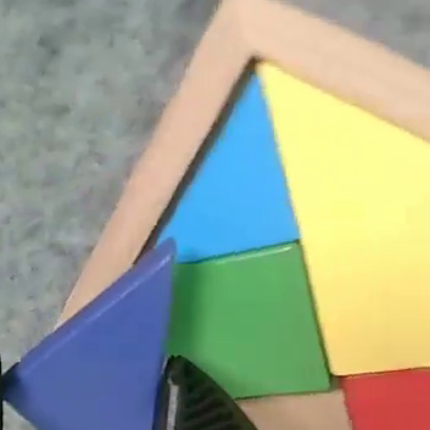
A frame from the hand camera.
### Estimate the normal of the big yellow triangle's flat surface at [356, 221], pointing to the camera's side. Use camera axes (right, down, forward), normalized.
[-0.09, 0.23, -0.97]

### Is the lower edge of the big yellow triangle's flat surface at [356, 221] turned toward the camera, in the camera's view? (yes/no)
no

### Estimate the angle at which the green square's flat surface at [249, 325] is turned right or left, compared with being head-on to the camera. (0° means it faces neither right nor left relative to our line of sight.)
3° left

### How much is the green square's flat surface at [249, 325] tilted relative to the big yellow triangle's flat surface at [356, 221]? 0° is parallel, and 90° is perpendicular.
0°

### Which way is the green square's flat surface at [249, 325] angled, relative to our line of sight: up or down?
down

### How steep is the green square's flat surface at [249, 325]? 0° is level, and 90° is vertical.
1°

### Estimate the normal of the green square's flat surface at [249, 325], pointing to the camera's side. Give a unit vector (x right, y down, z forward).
[-0.09, 0.24, -0.97]

